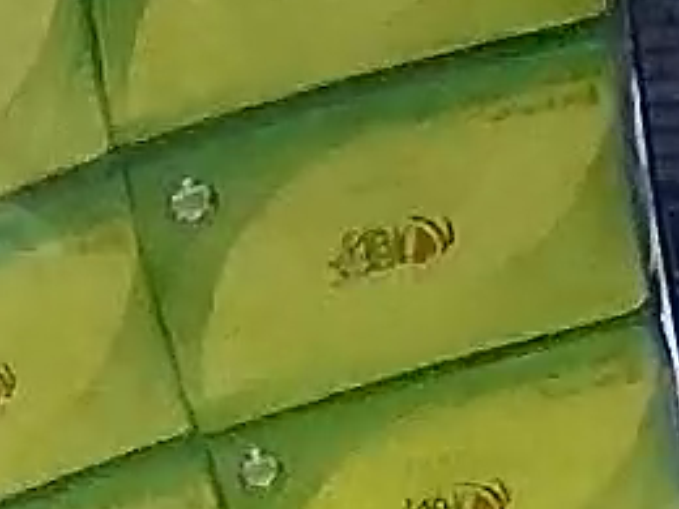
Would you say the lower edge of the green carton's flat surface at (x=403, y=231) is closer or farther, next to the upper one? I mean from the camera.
farther

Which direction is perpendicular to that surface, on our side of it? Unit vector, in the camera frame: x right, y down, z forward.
[-0.14, 0.38, -0.92]

